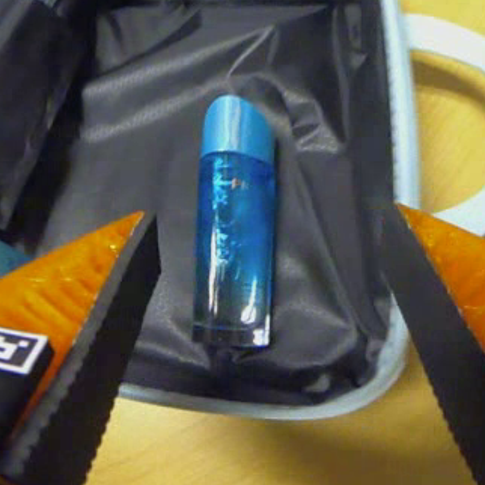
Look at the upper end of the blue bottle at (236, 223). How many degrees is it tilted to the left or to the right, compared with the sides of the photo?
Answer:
right by 2°
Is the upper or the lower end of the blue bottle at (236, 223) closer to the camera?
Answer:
lower
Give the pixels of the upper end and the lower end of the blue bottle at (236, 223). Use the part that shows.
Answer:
(241, 96) and (232, 347)
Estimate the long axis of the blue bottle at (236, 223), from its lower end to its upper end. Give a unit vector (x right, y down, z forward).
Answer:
[0.03, -0.98, 0.17]
